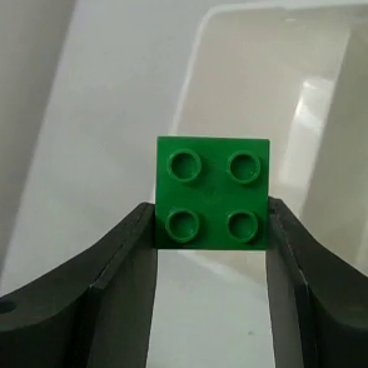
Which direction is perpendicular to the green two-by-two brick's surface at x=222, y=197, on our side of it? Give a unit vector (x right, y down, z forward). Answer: [-0.01, 0.05, -1.00]
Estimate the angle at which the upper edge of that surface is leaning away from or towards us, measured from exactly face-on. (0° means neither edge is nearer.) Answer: Towards us by 4°
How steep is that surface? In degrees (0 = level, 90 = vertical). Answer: 53°
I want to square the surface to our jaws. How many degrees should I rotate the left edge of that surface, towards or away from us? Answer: Turn it away from us by 5°
